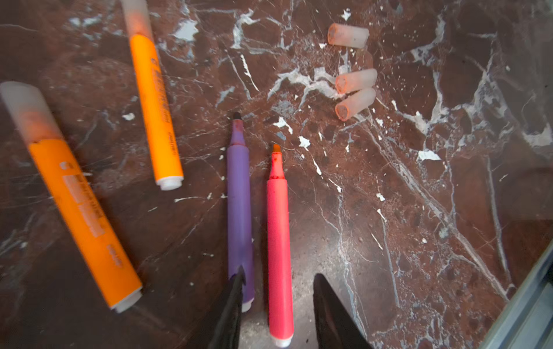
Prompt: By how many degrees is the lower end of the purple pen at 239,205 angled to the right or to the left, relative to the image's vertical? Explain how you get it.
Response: Ends: lower 243,312; upper 236,112
Result: right by 2 degrees

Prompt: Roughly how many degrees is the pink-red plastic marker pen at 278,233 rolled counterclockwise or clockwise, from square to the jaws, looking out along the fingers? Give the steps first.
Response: Ends: upper 274,144; lower 282,347
Axis, lower to upper (right, down, forward): x=-0.04, y=-0.98, z=0.17
Fingers: x=0.00, y=-0.45, z=0.89
Result: CCW by 3 degrees

